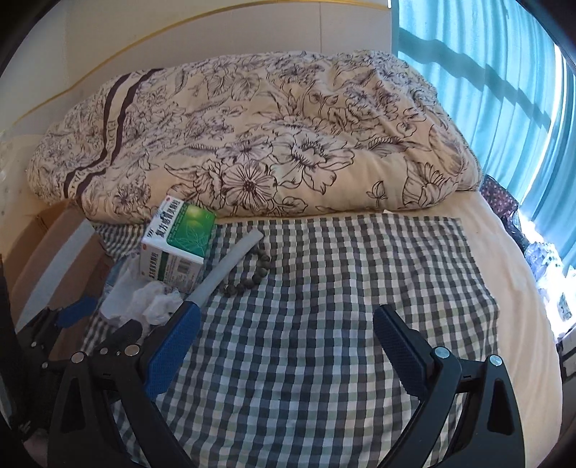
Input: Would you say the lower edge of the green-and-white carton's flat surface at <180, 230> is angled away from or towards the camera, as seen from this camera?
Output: towards the camera
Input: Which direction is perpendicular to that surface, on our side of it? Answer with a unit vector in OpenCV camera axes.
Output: x=0.54, y=-0.63, z=-0.55
